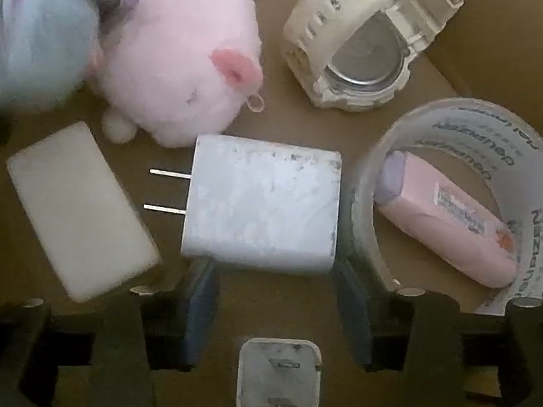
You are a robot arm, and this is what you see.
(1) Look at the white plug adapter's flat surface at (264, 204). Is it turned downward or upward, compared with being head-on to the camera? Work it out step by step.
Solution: Normal (right, down, forward): [0.13, -0.19, -0.97]
Result: Upward
